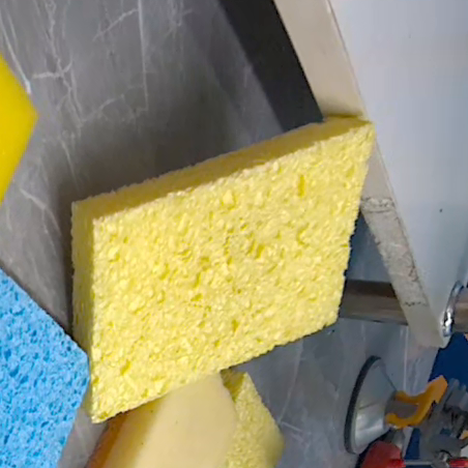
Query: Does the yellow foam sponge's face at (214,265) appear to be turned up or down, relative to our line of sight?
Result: down
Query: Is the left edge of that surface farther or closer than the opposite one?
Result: closer
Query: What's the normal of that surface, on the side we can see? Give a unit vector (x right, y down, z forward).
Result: (0.68, 0.34, -0.65)
